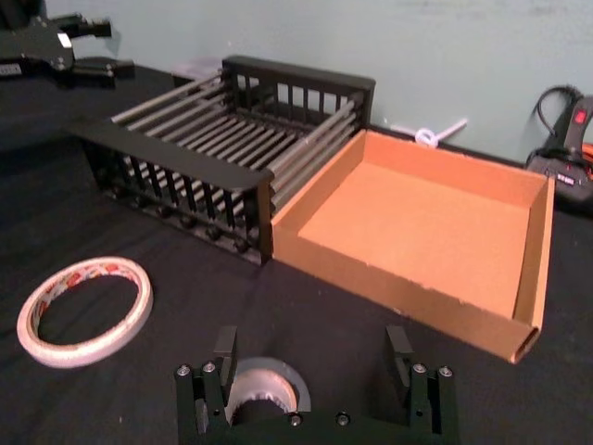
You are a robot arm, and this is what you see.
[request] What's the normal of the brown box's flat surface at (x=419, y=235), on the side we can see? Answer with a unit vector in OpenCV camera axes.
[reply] x=-0.01, y=-0.77, z=-0.64
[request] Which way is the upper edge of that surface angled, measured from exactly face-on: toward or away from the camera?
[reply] away
